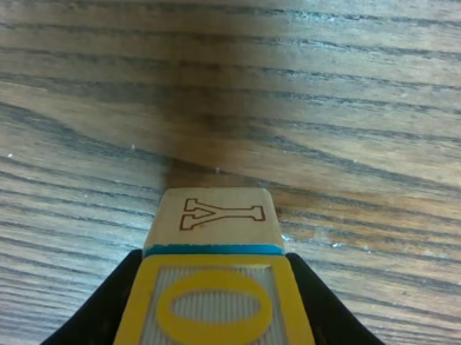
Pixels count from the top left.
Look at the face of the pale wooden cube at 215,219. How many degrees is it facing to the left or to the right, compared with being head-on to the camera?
1 degree right

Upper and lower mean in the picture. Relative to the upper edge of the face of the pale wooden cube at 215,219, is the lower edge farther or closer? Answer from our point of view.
closer

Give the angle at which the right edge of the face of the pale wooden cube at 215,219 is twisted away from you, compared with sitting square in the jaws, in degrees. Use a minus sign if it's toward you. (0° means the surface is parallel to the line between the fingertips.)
1

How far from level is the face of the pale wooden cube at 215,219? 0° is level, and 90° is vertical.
87 degrees

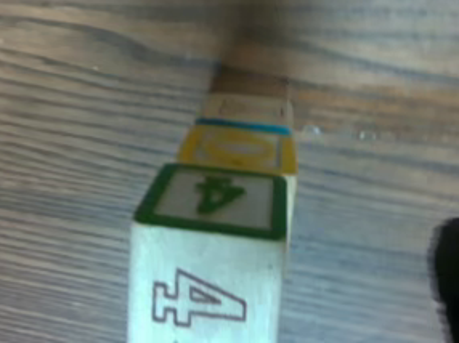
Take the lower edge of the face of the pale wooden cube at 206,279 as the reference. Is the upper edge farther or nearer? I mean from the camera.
nearer

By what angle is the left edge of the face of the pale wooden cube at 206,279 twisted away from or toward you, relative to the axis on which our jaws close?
6 degrees away

